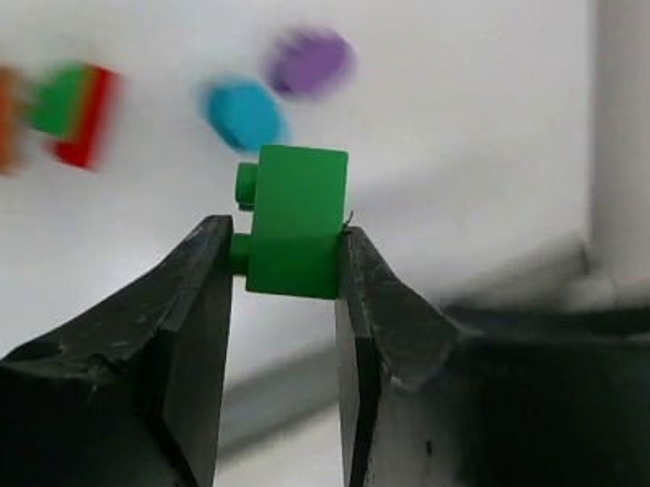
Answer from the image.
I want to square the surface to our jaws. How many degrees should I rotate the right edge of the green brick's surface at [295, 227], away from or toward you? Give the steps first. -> Normal (right, down, forward): [0.07, -0.03, -1.00]
Line between the fingertips: [1.00, 0.01, 0.02]
Result: Turn it 3 degrees toward me.
